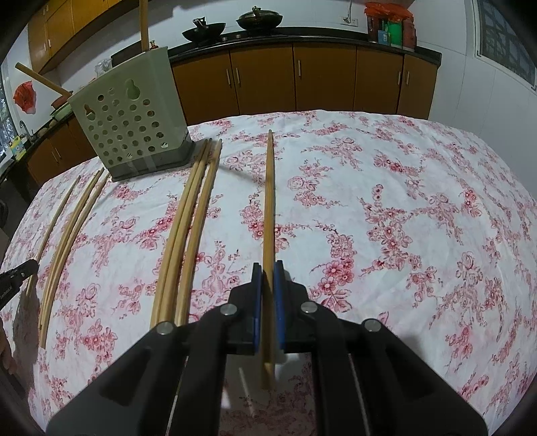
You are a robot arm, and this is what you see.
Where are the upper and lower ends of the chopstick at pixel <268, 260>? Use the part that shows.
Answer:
<270, 130> and <266, 389>
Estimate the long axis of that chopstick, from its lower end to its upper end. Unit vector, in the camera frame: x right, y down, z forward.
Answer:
x=0.01, y=-0.76, z=0.65
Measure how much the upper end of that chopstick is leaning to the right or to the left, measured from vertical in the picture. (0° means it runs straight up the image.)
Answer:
To the right by 1°
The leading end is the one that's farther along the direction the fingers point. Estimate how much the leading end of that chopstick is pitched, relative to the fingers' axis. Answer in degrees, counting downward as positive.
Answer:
-35
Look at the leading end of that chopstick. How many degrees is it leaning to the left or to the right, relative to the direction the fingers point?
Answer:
To the right by 1°
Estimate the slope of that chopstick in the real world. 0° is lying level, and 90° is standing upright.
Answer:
0°
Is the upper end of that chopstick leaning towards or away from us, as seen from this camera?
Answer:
Away from us
